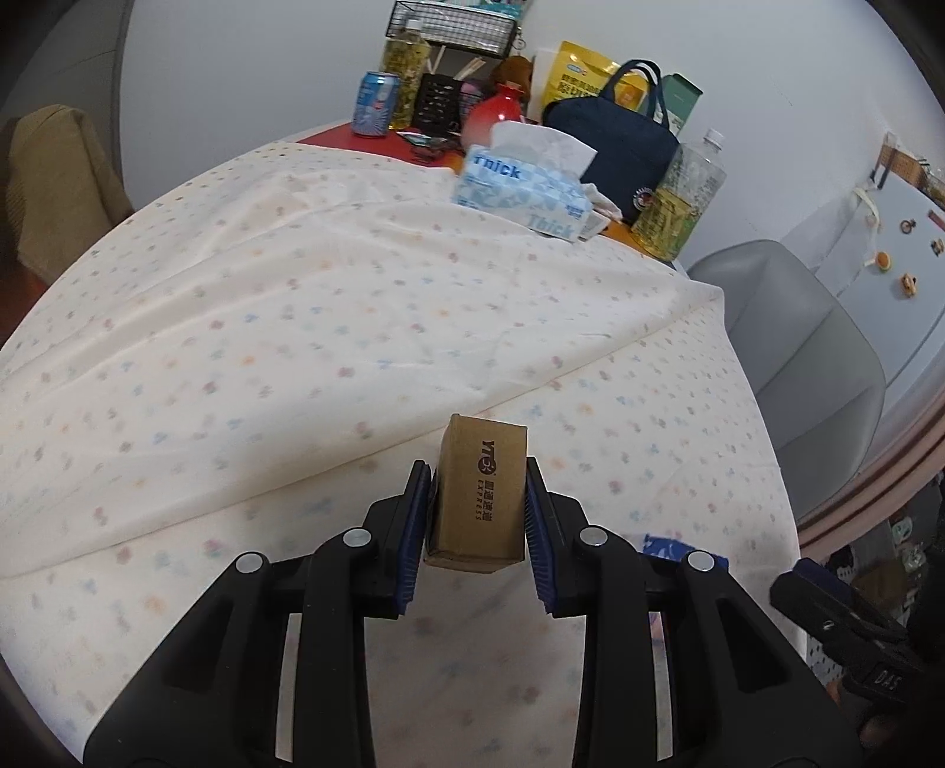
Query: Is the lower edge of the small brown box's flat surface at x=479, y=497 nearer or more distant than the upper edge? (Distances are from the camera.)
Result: Nearer
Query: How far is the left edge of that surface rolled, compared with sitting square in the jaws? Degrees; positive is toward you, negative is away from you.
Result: 8
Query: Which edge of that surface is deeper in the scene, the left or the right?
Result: The right edge
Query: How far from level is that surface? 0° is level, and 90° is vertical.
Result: 10°
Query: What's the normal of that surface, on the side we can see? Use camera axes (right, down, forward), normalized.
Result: [0.15, -0.58, -0.80]
